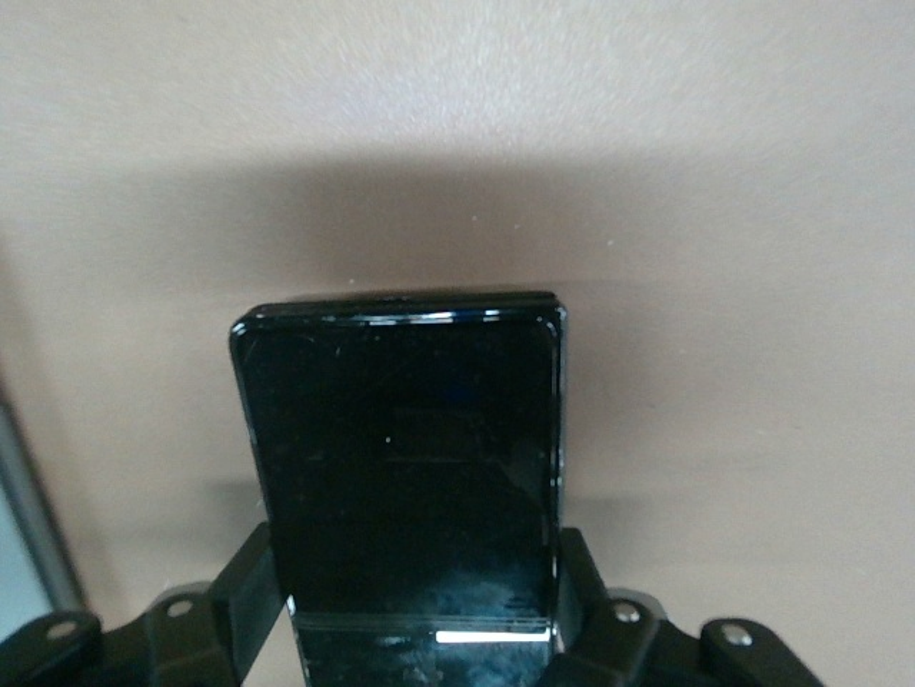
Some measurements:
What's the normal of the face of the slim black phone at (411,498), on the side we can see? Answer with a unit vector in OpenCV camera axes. x=-0.05, y=0.32, z=-0.94
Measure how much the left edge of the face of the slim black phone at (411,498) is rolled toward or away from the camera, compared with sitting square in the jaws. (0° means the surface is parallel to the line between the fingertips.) Away by 3°.
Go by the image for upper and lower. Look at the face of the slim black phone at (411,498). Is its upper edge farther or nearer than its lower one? Nearer.
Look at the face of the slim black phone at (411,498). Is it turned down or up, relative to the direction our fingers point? Down.
